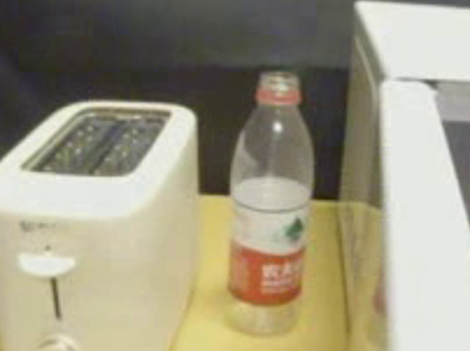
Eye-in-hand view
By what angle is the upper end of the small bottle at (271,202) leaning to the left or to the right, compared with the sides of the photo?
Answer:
right by 4°
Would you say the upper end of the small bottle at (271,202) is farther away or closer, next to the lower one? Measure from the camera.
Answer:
closer
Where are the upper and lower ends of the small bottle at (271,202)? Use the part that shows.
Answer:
(279,71) and (262,334)
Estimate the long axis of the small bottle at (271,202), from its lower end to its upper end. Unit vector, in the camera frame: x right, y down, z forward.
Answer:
x=0.04, y=-0.98, z=-0.20
